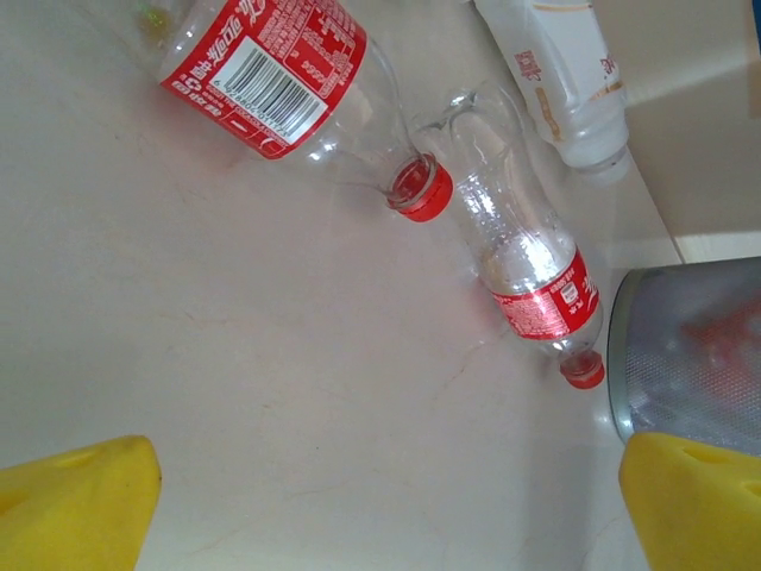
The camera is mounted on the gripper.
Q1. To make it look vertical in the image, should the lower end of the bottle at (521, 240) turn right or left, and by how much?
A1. turn it 25 degrees left

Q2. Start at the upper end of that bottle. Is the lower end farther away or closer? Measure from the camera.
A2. farther away

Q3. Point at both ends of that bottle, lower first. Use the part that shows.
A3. (590, 388) and (453, 97)

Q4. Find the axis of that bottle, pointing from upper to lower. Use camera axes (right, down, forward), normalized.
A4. (0.51, 0.73, 0.45)

